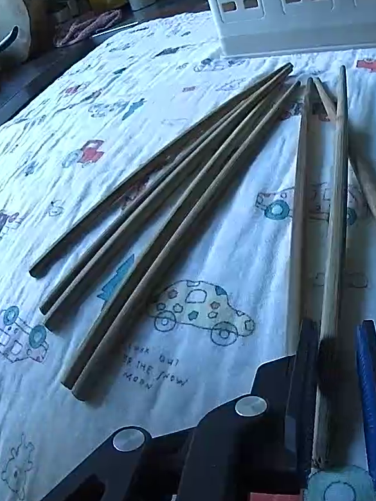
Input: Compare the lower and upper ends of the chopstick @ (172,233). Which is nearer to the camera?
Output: the lower end
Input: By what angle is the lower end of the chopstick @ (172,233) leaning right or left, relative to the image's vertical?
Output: left by 35 degrees
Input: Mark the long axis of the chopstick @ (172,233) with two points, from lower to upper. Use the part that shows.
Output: (72,395) and (290,83)
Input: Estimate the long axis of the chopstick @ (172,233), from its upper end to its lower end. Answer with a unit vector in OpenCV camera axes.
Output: x=-0.50, y=0.75, z=-0.44
